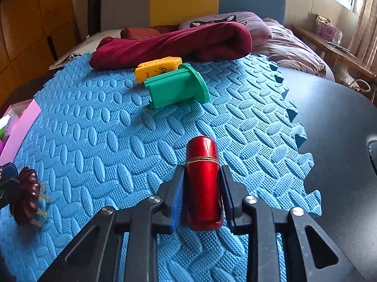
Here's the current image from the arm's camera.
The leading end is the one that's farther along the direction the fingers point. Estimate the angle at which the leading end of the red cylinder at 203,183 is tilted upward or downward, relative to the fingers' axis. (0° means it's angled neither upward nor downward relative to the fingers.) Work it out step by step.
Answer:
Ends: upper 200,136; lower 205,230
Axis, lower to upper (right, down, forward): [0.00, -0.86, 0.51]
Fingers: [0.08, -0.34, 0.94]
Result: 40° up
